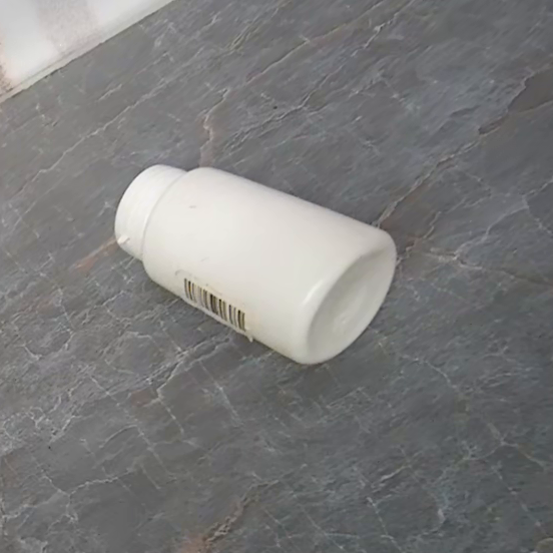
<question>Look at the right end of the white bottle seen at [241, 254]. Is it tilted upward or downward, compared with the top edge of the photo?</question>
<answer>down</answer>
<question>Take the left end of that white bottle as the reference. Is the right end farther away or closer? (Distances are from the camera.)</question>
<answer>closer</answer>
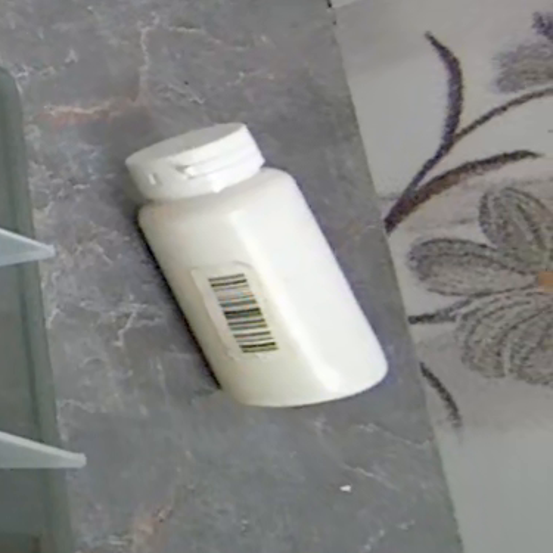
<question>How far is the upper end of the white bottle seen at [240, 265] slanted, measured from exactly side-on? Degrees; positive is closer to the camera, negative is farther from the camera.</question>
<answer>11</answer>
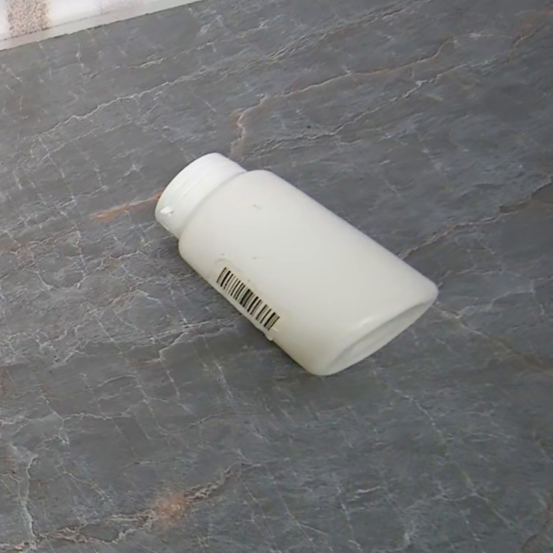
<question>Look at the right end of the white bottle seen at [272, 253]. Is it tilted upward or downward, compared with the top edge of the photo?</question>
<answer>down</answer>
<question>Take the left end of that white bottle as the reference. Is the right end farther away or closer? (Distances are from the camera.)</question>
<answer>closer</answer>
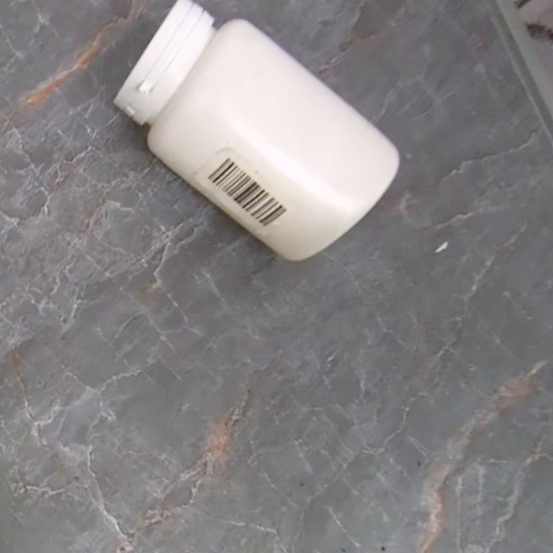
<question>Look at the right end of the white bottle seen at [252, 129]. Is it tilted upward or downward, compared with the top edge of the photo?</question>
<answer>down</answer>
